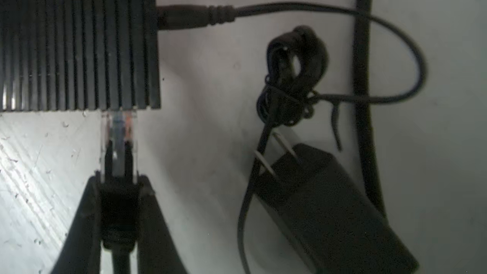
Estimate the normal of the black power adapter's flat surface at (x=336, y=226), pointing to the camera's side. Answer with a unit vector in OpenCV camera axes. (0.37, 0.11, -0.92)
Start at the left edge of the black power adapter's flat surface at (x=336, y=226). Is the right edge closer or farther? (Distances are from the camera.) farther
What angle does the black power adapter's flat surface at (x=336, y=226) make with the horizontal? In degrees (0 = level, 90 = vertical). 3 degrees
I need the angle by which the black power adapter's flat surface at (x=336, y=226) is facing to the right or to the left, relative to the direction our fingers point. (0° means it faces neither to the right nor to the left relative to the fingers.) 5 degrees to the left
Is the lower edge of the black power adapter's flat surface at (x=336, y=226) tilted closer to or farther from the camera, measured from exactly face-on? farther from the camera
